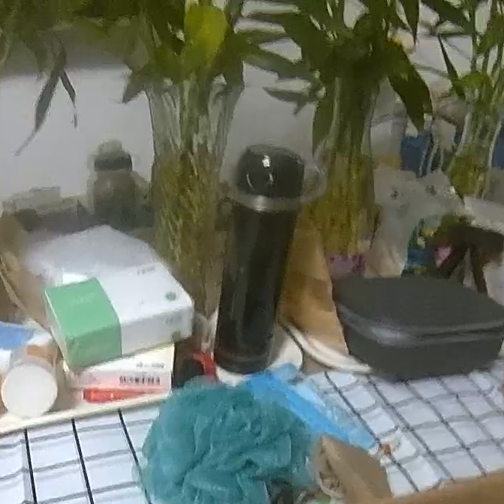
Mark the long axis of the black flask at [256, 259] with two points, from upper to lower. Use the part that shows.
[275, 147] and [237, 372]
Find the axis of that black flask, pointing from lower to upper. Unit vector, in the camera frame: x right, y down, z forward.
x=0.15, y=-0.92, z=-0.36
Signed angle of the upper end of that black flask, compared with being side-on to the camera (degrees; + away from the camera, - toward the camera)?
-23
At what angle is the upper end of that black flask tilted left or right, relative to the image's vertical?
Right by 10°.
